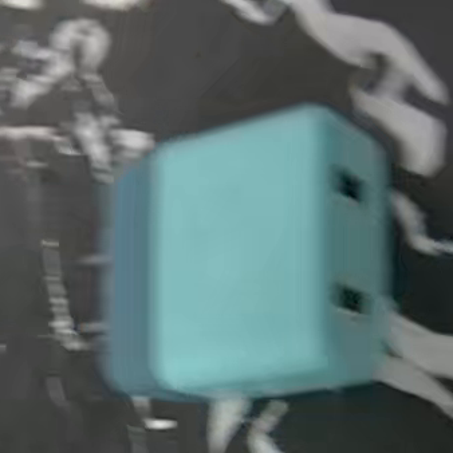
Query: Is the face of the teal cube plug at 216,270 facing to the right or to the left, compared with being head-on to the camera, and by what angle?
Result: To the left by 37°
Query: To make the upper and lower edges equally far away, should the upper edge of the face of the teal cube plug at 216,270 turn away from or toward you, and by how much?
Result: Turn it toward me by 15°
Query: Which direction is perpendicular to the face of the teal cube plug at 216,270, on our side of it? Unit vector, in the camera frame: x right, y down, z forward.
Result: [-0.58, -0.24, -0.78]
